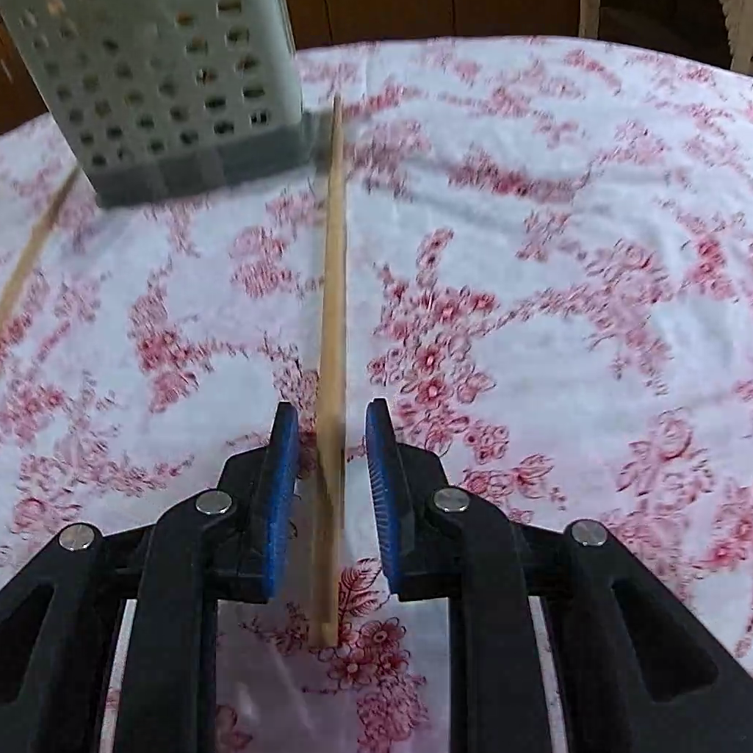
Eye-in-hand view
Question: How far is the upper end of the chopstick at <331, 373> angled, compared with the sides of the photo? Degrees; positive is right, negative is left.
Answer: 1

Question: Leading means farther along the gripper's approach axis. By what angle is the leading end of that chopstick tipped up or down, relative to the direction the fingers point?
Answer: Up by 37 degrees.

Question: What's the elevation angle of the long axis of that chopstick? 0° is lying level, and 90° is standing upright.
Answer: 0 degrees.

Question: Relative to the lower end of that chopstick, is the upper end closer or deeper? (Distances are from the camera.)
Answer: Deeper.

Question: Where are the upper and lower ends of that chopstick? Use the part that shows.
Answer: <338, 96> and <324, 646>

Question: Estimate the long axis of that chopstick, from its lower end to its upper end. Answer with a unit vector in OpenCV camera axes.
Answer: (-0.03, -0.88, 0.48)

